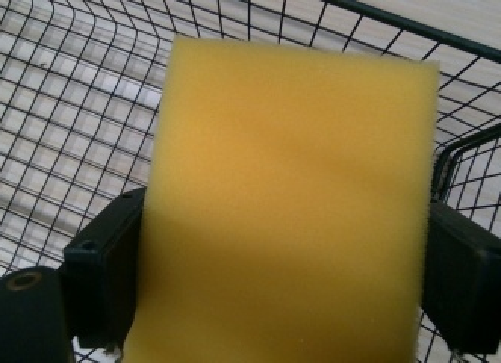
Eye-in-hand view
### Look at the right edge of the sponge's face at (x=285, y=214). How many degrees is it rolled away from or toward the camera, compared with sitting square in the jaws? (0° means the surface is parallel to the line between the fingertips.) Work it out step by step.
Normal (right, down, forward): [-0.02, -0.06, -1.00]
Line between the fingertips: [1.00, 0.01, 0.04]
Result: toward the camera by 4 degrees

